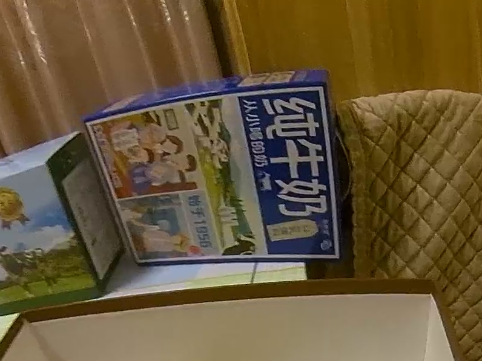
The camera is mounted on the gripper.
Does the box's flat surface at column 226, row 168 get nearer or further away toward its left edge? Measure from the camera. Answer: Further away.
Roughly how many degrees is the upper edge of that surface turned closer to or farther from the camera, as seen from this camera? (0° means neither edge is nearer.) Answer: 21 degrees closer.
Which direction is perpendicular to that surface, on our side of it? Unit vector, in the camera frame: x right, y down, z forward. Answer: [-0.21, 0.38, -0.90]
